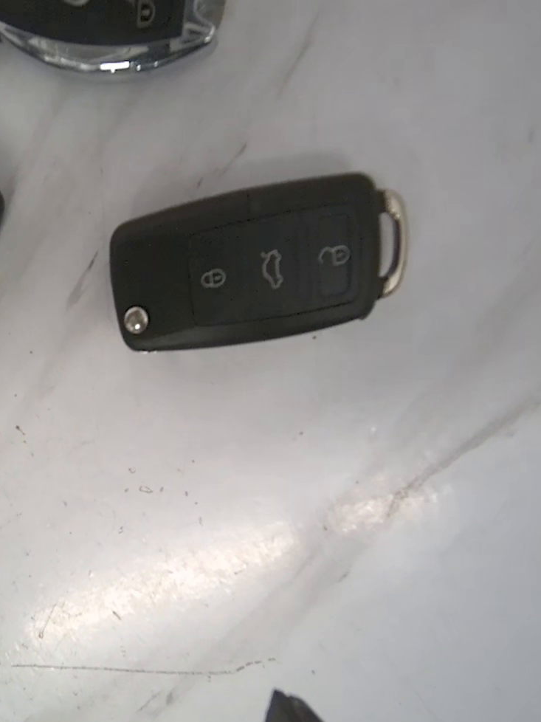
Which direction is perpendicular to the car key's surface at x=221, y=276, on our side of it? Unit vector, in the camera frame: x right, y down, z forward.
x=0.04, y=0.19, z=-0.98
